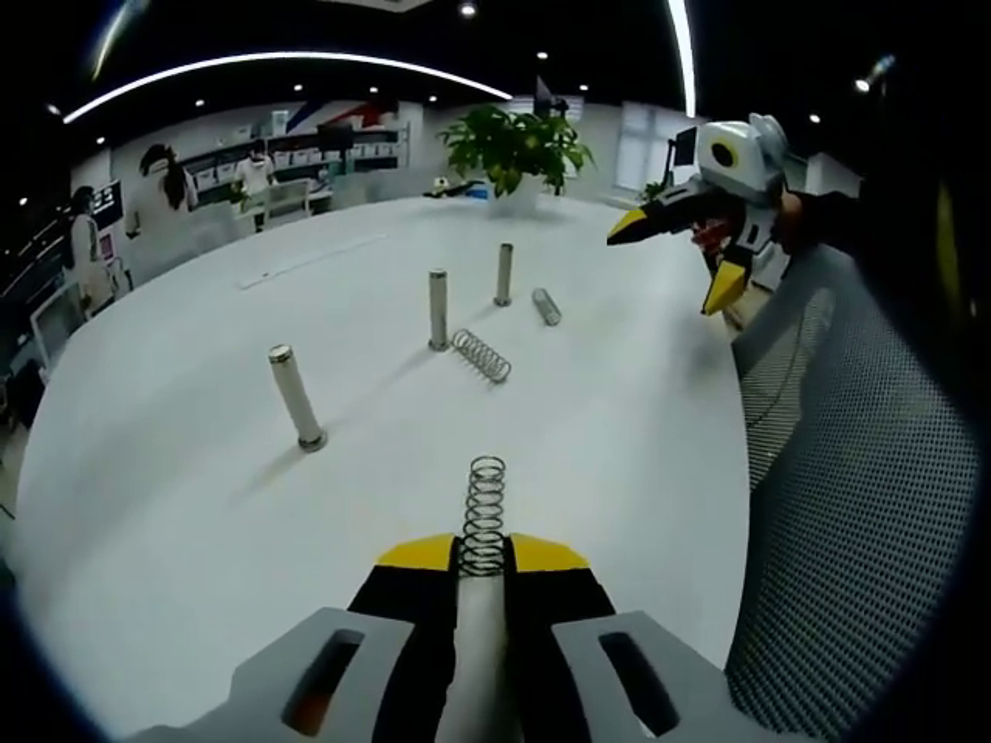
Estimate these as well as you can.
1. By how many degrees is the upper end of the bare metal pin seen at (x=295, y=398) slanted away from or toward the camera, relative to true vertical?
2° toward the camera
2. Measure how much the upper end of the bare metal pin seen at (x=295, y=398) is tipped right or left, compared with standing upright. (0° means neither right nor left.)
0°
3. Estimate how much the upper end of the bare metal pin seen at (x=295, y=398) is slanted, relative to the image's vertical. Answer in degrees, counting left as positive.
21
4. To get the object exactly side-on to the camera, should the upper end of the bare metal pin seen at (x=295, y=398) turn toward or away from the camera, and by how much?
turn it 38° away from the camera
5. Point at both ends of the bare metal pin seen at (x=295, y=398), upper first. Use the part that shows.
(x=277, y=345) and (x=317, y=449)
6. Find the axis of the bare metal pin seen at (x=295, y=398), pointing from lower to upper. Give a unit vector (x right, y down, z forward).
[0.08, -0.79, -0.60]
